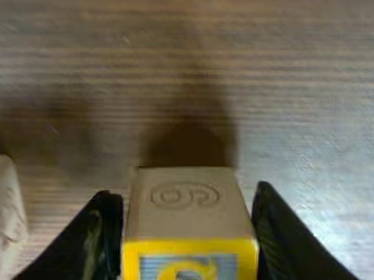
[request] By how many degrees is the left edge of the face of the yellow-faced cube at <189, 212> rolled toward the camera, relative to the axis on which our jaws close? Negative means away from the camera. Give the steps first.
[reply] Normal (right, down, forward): (0.01, -0.90, -0.43)
Line between the fingertips: (1.00, 0.01, 0.04)
Result: -1
